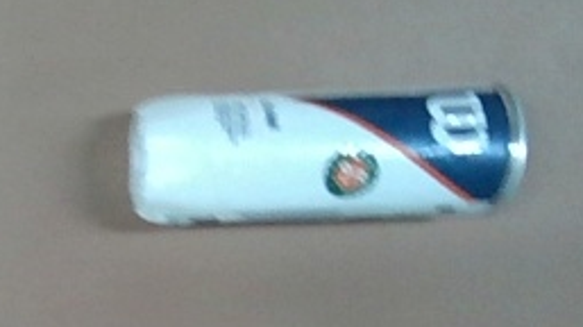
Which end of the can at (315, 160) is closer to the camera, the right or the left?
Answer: The left end
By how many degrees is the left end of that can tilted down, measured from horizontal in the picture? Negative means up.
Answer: 0
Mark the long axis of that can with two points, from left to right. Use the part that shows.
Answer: (130, 161) and (526, 158)
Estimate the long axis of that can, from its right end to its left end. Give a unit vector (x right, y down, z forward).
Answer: [-0.96, -0.03, -0.26]
